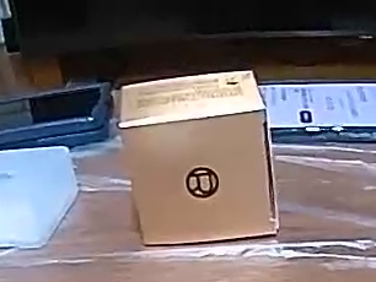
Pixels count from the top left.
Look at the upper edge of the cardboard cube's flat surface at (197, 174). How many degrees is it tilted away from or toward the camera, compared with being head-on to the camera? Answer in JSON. {"direction": "toward", "degrees": 24}
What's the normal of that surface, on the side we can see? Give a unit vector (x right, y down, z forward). (0.00, 0.37, -0.93)
